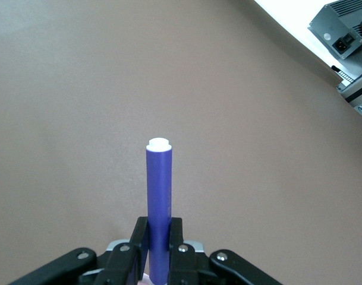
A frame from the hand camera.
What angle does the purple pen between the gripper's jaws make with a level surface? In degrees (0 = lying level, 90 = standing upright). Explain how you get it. Ends: upper (160,138); lower (159,284)
Axis, lower to upper (right, down, forward): (0.03, -0.97, -0.23)
Up: (0.20, -0.41, -0.89)
Result: 37 degrees.
